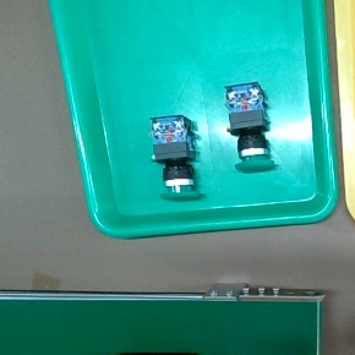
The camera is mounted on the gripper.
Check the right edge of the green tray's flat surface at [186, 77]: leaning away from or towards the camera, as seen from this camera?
Towards
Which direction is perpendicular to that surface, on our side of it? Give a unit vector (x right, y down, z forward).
(-0.30, 0.00, -0.95)
